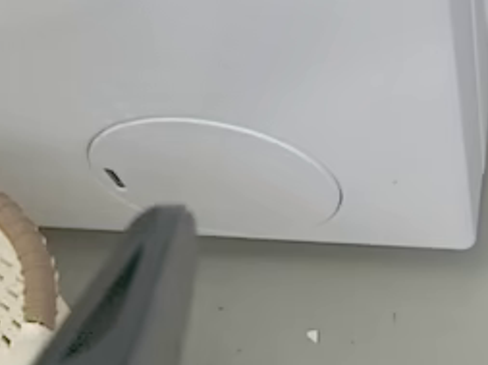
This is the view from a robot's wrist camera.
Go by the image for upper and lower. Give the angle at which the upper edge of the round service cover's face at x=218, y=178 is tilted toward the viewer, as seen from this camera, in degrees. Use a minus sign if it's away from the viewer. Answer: 62
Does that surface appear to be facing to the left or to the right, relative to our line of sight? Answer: To the left
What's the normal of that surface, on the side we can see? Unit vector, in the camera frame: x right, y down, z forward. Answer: (-0.17, 0.87, -0.46)
